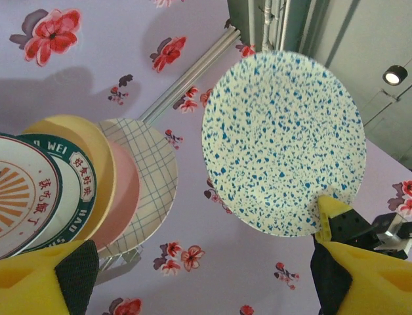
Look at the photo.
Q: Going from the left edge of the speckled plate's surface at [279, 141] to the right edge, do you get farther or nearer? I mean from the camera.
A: farther
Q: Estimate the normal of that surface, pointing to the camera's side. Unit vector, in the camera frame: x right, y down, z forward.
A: (0.30, -0.03, -0.95)
